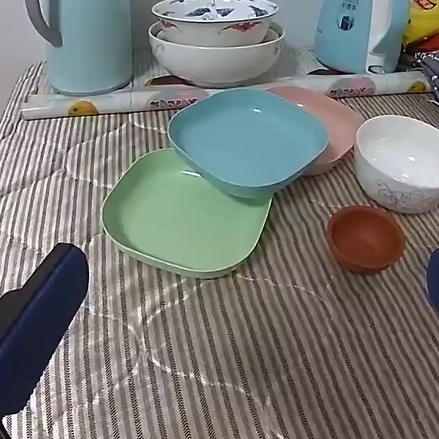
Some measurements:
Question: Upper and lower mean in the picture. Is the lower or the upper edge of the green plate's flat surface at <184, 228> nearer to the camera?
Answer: lower

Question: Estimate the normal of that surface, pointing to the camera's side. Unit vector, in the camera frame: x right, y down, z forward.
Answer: x=0.01, y=-0.64, z=-0.77

